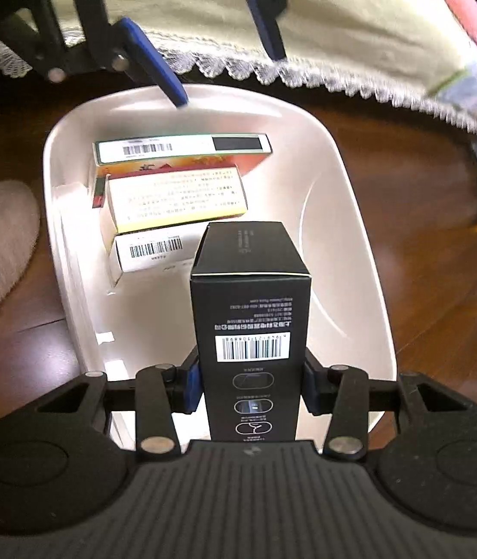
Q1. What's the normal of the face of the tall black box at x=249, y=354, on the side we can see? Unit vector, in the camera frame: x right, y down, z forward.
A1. x=0.03, y=0.35, z=-0.94

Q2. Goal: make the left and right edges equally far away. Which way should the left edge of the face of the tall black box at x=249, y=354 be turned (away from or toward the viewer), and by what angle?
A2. turn it 4° away from the viewer

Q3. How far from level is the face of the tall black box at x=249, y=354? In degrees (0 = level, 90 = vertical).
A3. 39°

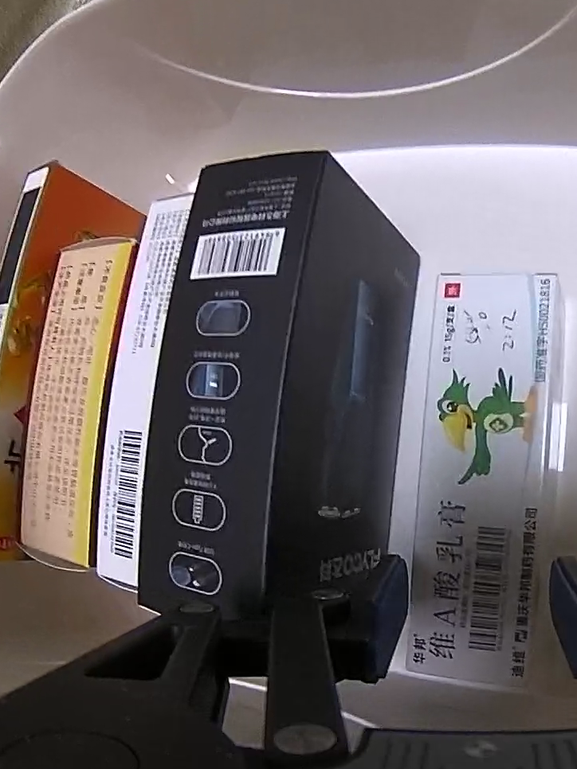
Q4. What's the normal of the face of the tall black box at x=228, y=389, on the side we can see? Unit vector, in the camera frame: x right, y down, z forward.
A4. x=-0.51, y=-0.16, z=-0.85

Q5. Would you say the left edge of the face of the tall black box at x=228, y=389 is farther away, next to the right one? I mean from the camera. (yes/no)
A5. yes

